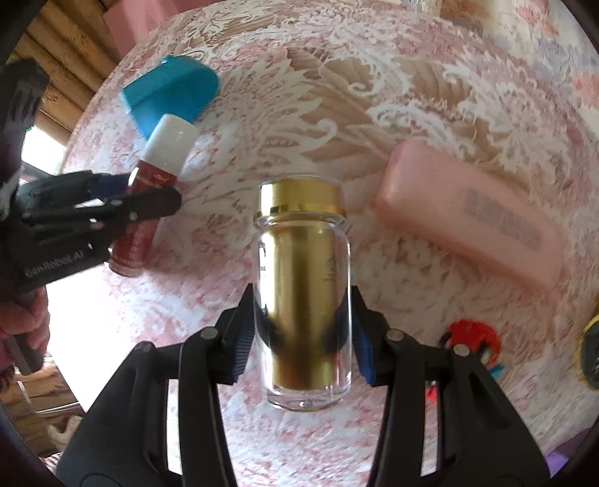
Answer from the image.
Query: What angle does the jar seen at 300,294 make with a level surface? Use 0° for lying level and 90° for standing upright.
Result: 3°
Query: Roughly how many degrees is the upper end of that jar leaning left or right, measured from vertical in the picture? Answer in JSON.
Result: {"direction": "left", "degrees": 3}
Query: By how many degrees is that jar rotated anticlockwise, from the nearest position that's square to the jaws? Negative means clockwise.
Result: 3
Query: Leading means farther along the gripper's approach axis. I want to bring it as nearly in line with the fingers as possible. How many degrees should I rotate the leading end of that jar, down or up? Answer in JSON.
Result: {"turn": "down", "degrees": 68}
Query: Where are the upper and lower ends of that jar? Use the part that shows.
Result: 295,175 and 306,411
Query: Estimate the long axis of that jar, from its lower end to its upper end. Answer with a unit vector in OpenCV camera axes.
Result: [-0.04, -0.99, 0.10]
